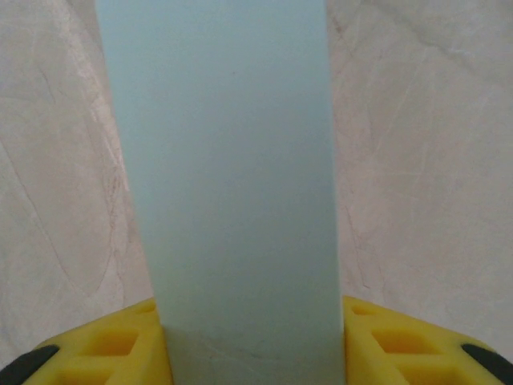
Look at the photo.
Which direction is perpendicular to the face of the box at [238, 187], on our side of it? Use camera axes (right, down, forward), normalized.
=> x=-0.01, y=0.21, z=-0.98
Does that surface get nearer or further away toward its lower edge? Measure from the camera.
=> Further away
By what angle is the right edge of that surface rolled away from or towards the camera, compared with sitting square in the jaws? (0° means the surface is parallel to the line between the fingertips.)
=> Towards the camera by 1 degree
